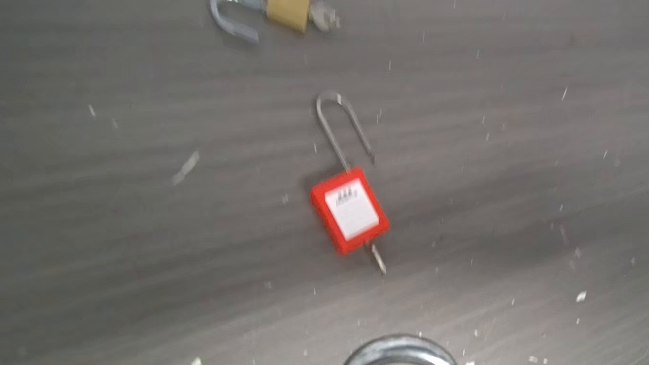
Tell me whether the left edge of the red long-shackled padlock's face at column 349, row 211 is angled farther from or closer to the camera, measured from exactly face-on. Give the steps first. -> Normal (right, down, forward): x=0.11, y=-0.35, z=-0.93
Result: closer
